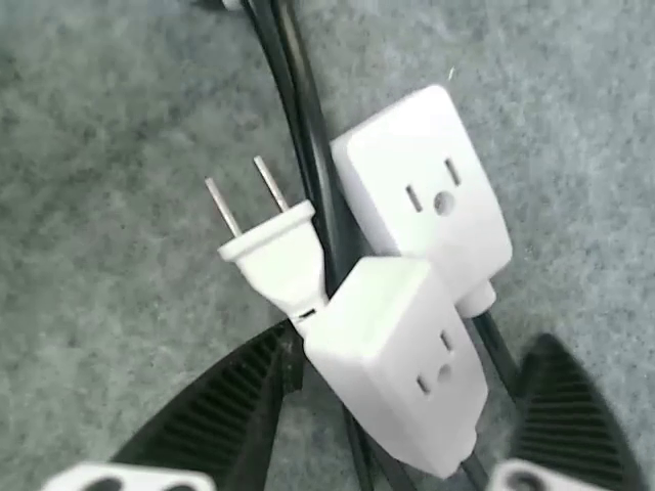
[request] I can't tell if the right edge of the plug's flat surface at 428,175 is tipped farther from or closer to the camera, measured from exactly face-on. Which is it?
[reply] farther
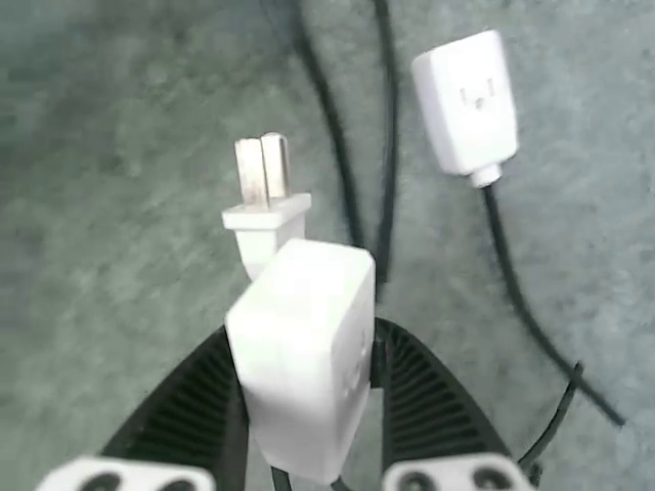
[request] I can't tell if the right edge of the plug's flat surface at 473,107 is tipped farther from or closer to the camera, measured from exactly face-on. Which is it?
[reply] farther
